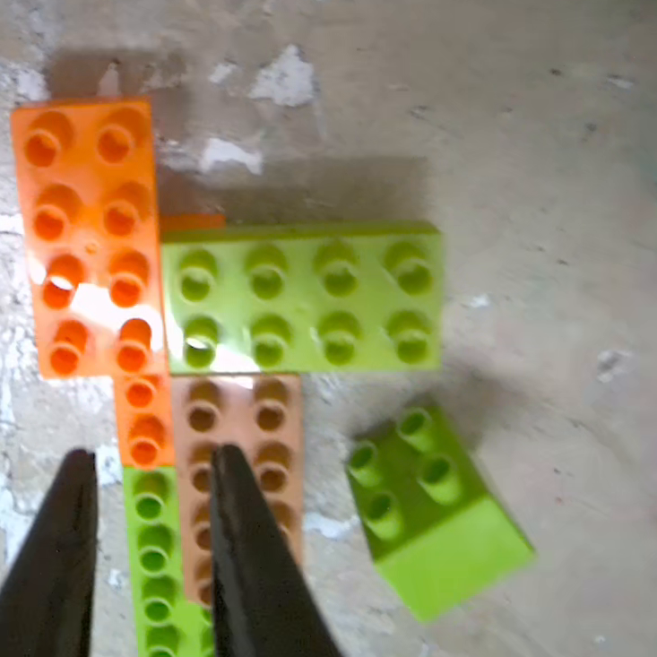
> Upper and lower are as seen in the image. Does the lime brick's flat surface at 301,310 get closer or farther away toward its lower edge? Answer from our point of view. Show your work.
Normal (right, down, forward): (0.18, 0.45, -0.88)
Result: farther away
